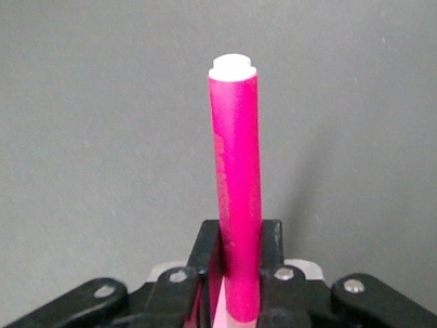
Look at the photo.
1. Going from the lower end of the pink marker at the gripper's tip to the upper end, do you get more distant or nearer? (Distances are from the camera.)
Nearer.
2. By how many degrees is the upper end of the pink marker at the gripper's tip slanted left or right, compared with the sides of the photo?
Left by 3 deg.
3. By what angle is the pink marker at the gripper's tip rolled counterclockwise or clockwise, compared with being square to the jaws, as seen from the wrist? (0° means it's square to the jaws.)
0 deg.
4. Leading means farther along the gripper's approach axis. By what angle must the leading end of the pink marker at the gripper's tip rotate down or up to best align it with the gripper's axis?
Turn it up by 73 deg.
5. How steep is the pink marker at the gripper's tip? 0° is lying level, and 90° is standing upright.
44 deg.
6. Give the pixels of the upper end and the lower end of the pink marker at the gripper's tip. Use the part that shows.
(231, 54) and (247, 322)
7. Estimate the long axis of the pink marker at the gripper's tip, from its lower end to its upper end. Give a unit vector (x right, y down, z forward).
(-0.08, -0.87, -0.49)
